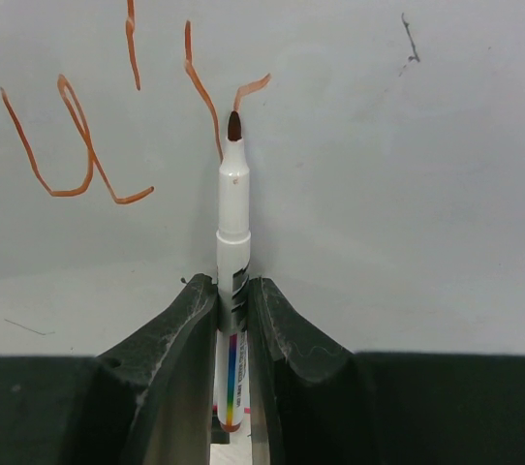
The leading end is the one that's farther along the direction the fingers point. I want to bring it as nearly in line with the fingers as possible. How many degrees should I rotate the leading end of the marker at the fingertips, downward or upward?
turn it down by 72°

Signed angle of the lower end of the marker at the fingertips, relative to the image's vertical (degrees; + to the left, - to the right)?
1

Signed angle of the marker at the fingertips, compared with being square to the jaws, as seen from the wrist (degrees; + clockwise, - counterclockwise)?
1

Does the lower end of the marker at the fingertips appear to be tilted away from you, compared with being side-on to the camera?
yep

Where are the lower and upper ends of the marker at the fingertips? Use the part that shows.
(230, 431) and (235, 111)

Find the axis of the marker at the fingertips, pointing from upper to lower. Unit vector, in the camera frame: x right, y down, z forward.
(-0.05, 0.85, 0.53)

